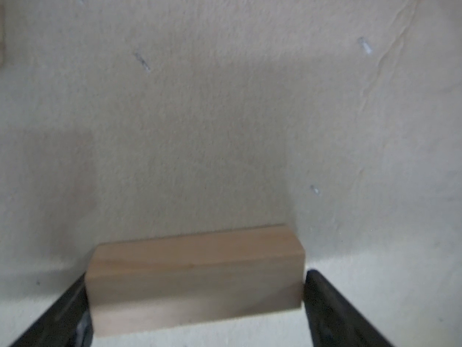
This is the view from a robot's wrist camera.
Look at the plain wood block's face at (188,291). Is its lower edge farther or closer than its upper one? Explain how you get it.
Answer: Normal (right, down, forward): x=0.19, y=0.39, z=-0.90
Result: farther
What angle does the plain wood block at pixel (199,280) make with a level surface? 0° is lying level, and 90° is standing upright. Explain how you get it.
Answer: Ends: right (307,265); left (83,296)
Axis, left to right (right, down, forward): x=0.98, y=-0.10, z=0.17
Up: x=0.20, y=0.43, z=-0.88
Result: 0°
